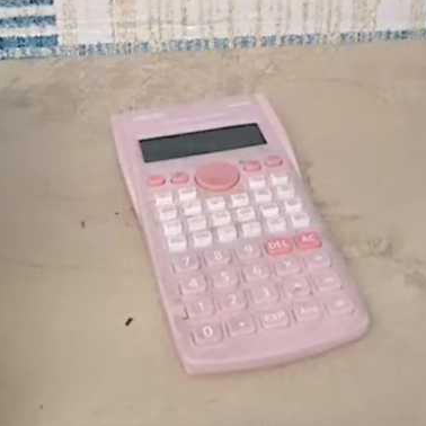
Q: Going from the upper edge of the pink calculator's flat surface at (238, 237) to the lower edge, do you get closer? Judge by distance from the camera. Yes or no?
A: yes
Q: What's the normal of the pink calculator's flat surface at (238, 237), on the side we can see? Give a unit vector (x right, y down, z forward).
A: (0.01, -0.75, -0.66)
